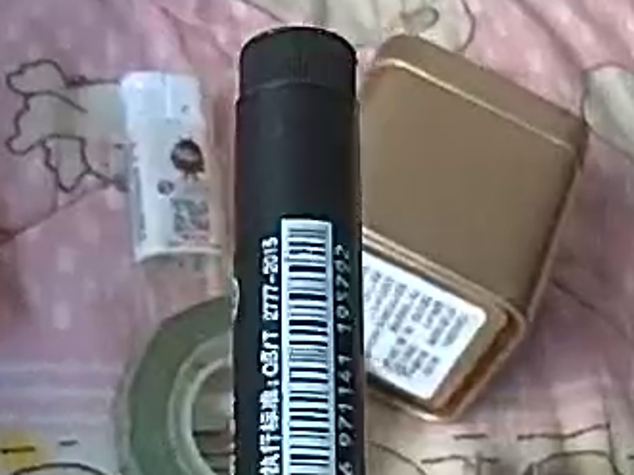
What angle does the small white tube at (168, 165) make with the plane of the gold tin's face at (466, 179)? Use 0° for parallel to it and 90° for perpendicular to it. 0°
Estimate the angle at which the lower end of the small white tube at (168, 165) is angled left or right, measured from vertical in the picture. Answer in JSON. {"direction": "right", "degrees": 5}
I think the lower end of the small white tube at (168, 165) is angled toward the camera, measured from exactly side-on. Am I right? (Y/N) Y
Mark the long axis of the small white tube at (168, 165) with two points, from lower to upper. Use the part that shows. (177, 262) and (159, 69)
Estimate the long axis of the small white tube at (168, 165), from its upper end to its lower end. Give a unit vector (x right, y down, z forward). (0.14, 0.86, -0.49)
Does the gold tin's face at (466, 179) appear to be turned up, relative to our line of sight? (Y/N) Y
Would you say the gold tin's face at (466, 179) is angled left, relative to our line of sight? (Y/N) N
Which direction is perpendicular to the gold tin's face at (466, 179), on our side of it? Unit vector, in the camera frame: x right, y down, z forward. (0.23, -0.50, -0.83)
